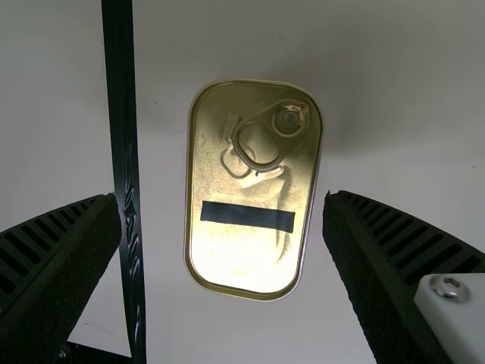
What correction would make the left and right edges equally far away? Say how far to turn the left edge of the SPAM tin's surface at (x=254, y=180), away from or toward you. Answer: turn it 8 degrees toward me
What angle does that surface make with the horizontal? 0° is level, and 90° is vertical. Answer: 1 degree
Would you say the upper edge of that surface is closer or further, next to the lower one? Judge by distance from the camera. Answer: closer
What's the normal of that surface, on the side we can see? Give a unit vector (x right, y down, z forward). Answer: x=-0.17, y=0.29, z=-0.94
